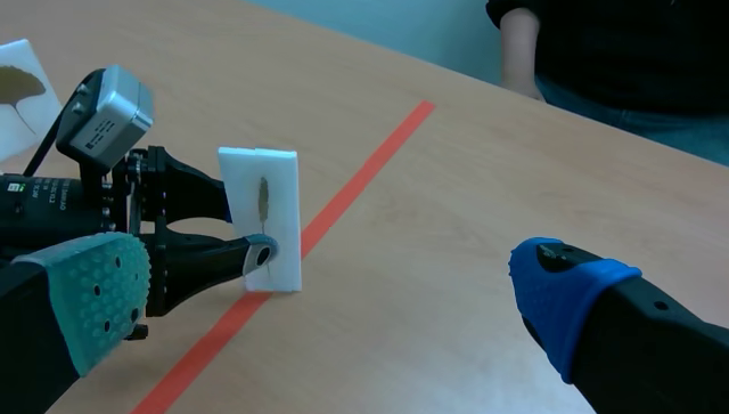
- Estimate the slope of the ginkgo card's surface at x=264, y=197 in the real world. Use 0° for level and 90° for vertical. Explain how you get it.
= Normal (right, down, forward): x=0.14, y=0.63, z=-0.76
Up: x=0.06, y=-0.69, z=-0.72
Result: 83 deg
